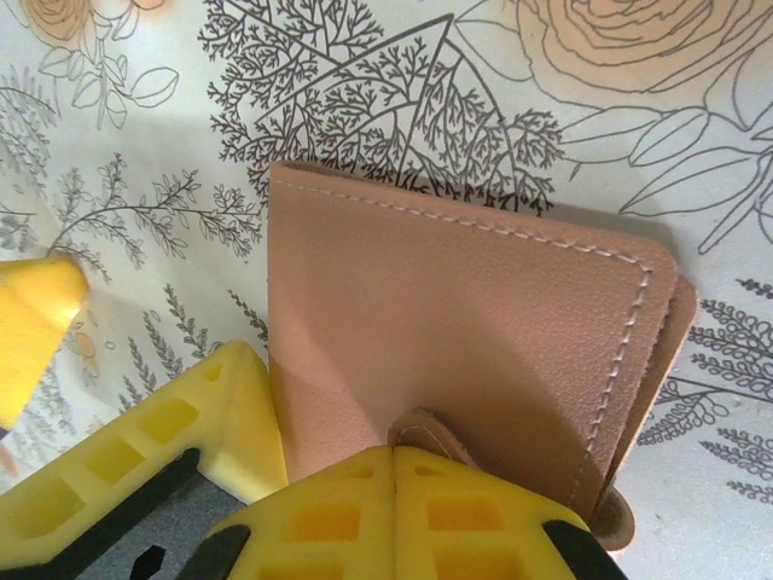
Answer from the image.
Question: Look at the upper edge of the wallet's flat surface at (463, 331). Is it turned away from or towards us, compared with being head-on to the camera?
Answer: towards

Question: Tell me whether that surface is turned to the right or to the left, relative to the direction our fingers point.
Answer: left

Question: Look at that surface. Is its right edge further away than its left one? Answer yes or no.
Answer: no

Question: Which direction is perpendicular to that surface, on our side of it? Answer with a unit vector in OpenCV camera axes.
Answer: (-0.53, 0.24, -0.81)

